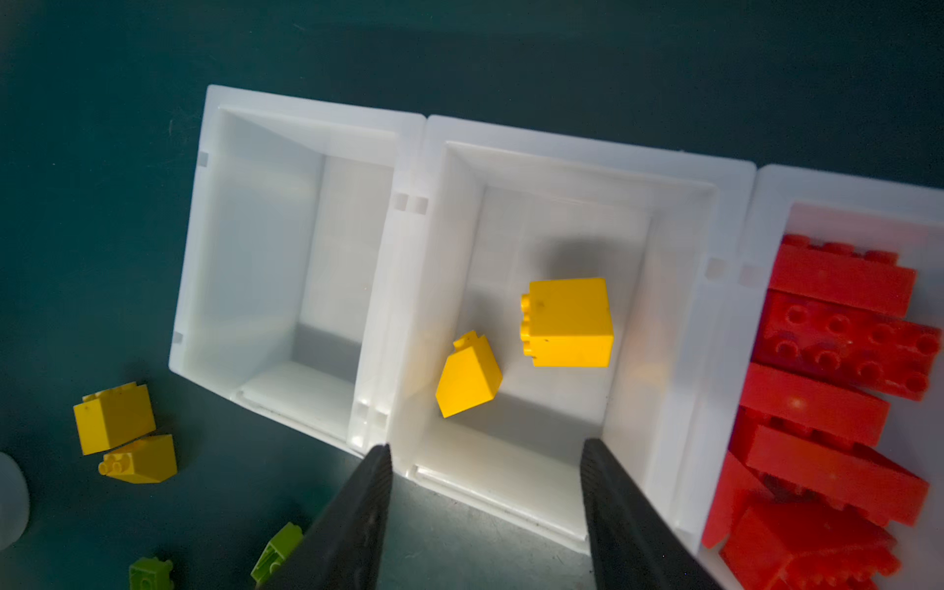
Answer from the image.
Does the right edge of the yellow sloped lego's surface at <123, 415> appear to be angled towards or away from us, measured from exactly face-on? away from us
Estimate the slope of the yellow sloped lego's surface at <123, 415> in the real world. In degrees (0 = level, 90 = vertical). 85 degrees
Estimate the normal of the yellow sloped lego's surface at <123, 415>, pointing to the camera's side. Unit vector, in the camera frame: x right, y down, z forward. [0.89, -0.26, -0.36]
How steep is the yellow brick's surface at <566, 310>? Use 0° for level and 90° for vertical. 22 degrees
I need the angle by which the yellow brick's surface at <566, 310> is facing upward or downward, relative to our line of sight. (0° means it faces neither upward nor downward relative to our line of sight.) upward by 13 degrees
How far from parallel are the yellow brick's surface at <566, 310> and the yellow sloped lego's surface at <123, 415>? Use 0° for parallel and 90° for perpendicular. 75 degrees
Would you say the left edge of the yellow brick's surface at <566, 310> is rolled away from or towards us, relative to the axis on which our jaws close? away from us
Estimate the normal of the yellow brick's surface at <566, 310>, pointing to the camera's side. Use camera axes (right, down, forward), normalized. [-0.17, -0.27, -0.95]
